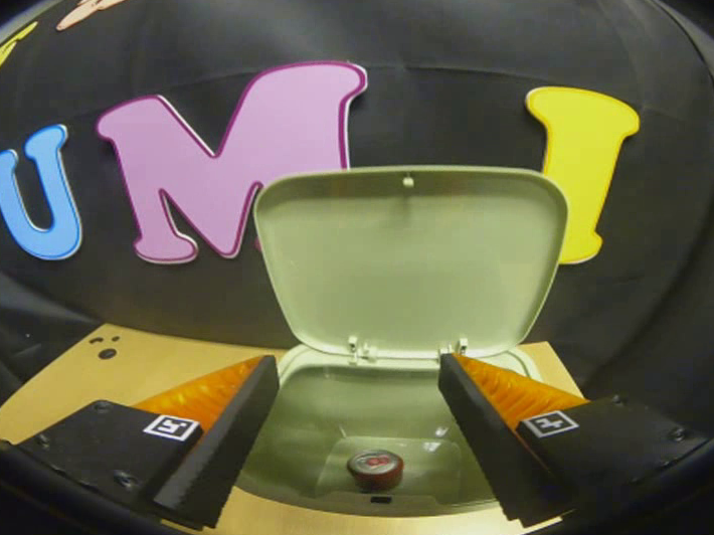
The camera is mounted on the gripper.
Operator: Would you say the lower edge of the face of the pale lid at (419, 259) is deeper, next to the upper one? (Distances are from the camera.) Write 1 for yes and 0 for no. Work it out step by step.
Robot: Normal (right, down, forward): x=-0.14, y=0.53, z=-0.84
Result: 1
